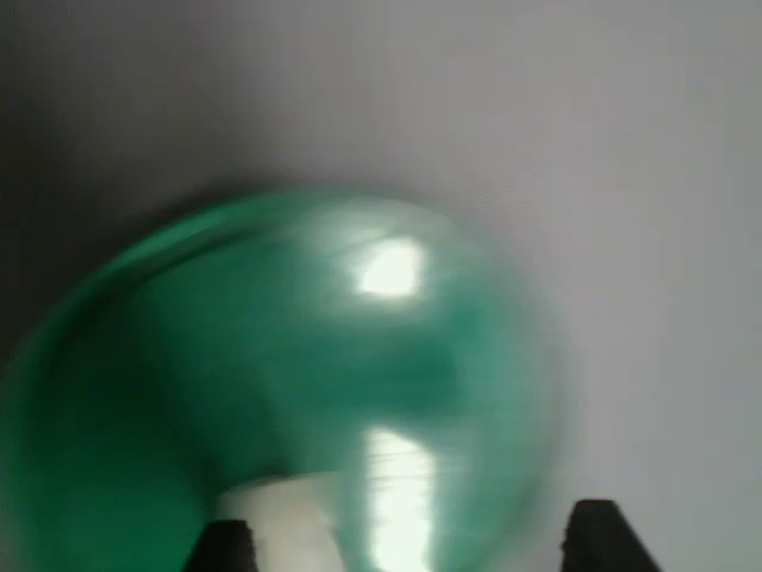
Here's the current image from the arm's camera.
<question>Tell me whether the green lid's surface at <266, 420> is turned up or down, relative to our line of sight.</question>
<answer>Down.</answer>
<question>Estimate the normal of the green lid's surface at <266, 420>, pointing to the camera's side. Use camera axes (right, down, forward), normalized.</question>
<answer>(0.21, 0.27, -0.94)</answer>
